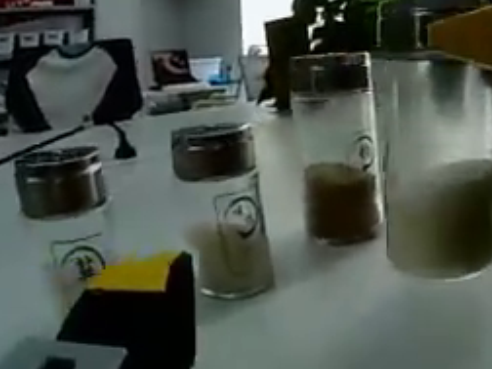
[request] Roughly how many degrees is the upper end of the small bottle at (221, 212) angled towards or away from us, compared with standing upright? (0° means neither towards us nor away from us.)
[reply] away from us by 4 degrees
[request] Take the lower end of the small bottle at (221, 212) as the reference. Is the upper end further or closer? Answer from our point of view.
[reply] closer
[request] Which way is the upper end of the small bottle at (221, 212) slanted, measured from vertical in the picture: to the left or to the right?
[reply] to the left
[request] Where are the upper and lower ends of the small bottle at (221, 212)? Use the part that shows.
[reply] (206, 124) and (241, 298)
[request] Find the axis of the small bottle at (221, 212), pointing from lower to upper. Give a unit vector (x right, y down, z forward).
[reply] [-0.15, -0.97, -0.21]
